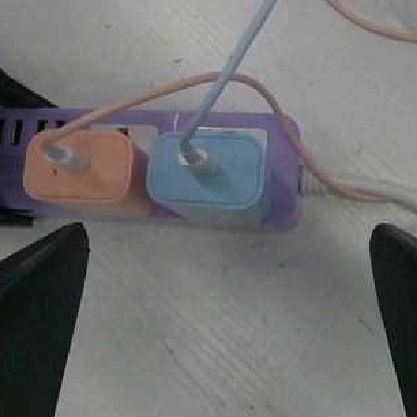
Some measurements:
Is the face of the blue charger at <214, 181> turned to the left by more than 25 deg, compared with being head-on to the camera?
no
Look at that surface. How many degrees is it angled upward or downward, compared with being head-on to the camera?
7 deg upward
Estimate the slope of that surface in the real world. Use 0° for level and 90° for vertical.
4 deg
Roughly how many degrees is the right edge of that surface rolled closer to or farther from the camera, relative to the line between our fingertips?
13 deg closer to the camera
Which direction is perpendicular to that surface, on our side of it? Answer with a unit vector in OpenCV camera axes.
(-0.28, -0.07, -0.96)
